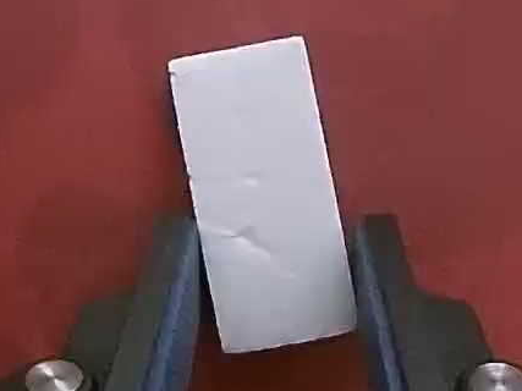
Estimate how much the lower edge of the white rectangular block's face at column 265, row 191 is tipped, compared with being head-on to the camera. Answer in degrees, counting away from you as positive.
-3
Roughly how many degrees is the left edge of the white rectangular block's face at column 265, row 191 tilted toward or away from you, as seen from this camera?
0 degrees
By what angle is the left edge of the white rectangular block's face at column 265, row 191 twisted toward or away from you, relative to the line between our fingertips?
0 degrees
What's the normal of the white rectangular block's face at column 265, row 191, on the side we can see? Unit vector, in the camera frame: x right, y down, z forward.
[-0.01, -0.05, -1.00]
